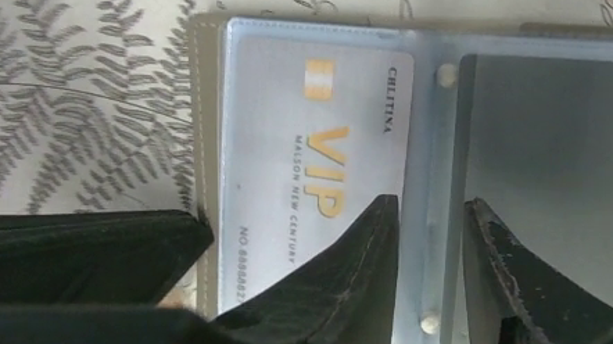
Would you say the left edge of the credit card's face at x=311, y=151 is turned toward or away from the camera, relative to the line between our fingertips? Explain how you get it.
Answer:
Normal (right, down, forward): (-0.42, 0.14, -0.90)
Line between the fingertips: (0.98, 0.00, -0.21)
Result: Away from the camera.
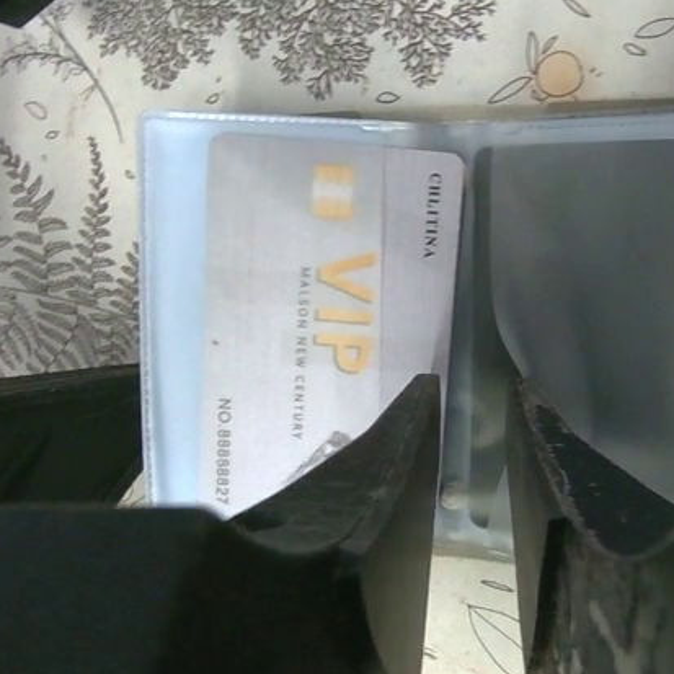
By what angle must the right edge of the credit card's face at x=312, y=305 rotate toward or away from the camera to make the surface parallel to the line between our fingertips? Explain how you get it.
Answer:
Normal (right, down, forward): (-0.28, 0.20, -0.94)
Line between the fingertips: (0.98, 0.00, -0.20)
Result: Turn it away from the camera by 5°.
